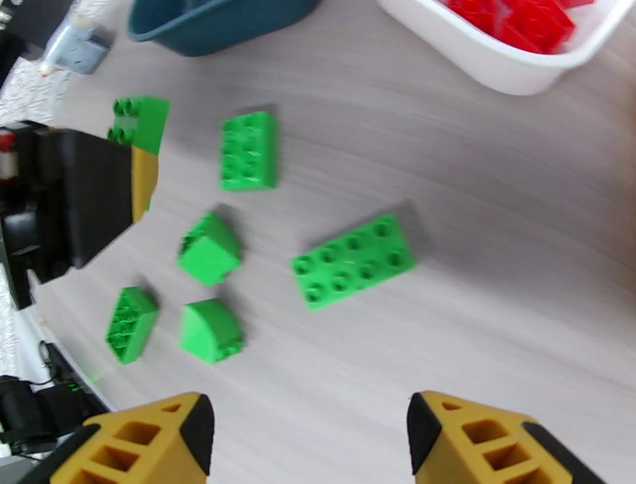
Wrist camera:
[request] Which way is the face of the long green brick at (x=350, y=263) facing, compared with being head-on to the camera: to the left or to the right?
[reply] Left.
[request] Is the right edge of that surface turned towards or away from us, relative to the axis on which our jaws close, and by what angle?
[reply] 20° towards.
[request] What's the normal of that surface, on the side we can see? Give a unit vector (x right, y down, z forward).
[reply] (-0.34, 0.03, -0.94)
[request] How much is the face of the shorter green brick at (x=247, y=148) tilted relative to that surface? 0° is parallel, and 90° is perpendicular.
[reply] 2°.
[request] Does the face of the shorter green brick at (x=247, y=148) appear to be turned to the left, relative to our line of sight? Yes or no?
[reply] Yes.
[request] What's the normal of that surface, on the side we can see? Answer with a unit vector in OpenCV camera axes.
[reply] (-0.32, 0.01, -0.95)
